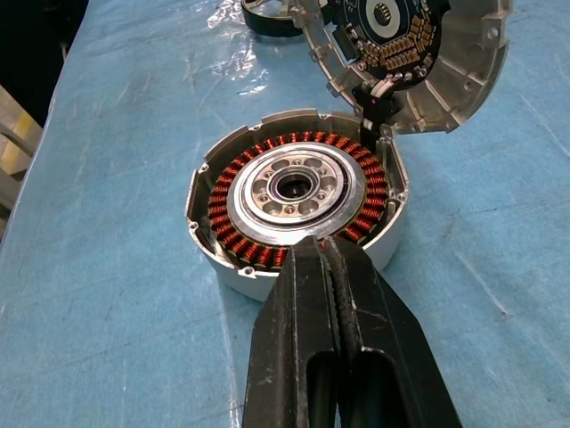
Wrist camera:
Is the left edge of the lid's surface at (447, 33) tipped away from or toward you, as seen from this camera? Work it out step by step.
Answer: Normal (right, down, forward): (-0.83, 0.44, -0.35)
Result: Away.
